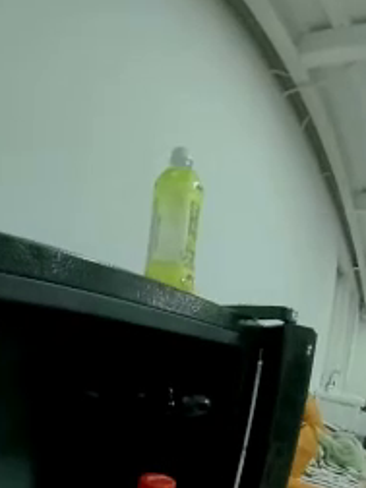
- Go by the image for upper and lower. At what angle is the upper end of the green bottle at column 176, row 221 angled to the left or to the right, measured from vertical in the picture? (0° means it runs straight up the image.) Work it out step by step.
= Ends: upper column 180, row 148; lower column 170, row 289
Result: Right by 4 degrees
